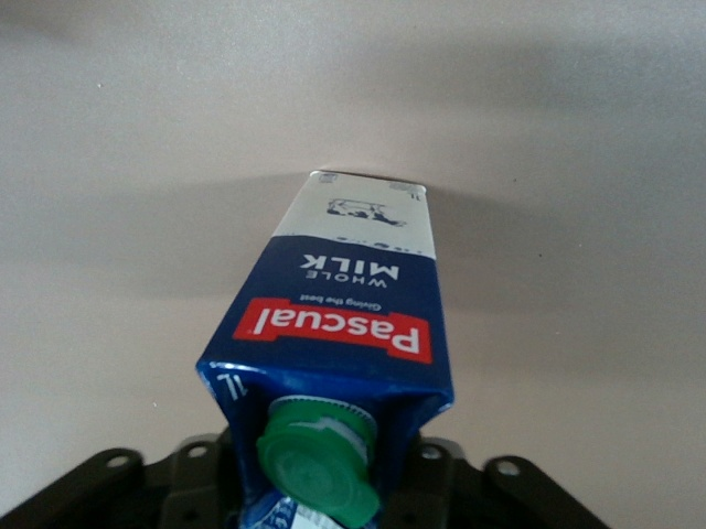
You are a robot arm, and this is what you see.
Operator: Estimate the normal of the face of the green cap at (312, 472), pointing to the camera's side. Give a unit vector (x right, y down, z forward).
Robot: x=-0.24, y=0.34, z=-0.91
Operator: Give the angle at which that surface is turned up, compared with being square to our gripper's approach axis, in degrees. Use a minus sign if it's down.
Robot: -16
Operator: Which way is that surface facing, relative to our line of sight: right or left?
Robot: left
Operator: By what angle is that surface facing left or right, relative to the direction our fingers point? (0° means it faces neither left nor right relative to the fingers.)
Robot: left by 14 deg
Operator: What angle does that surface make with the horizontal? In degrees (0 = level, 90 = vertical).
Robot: 12 deg
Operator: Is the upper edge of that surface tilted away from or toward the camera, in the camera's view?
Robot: toward the camera
